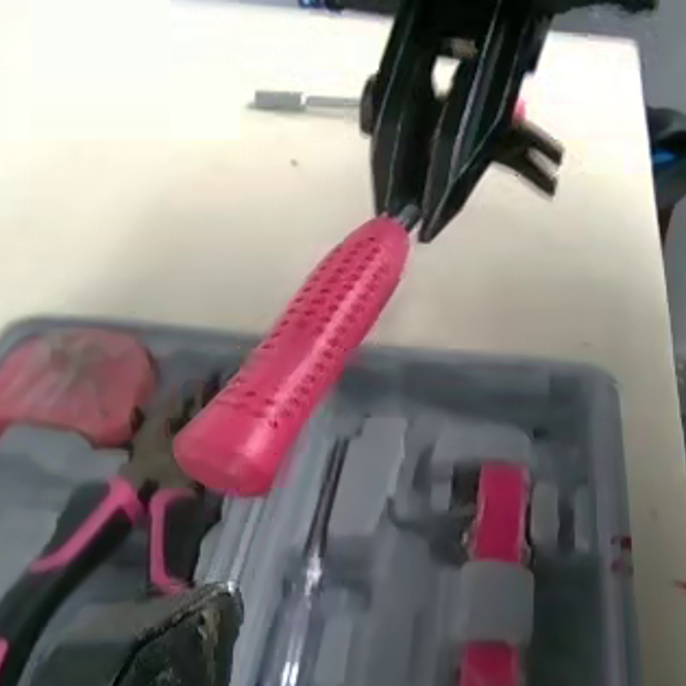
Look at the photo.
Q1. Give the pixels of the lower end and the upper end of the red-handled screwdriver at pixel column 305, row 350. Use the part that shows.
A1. column 207, row 488 and column 406, row 209

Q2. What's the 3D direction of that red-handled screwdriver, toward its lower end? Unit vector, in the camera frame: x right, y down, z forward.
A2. [-0.43, 0.62, -0.65]

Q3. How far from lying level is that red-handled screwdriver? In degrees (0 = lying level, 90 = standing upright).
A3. 9 degrees

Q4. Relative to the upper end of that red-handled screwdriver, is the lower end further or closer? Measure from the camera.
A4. closer

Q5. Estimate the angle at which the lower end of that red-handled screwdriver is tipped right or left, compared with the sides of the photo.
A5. left by 35 degrees

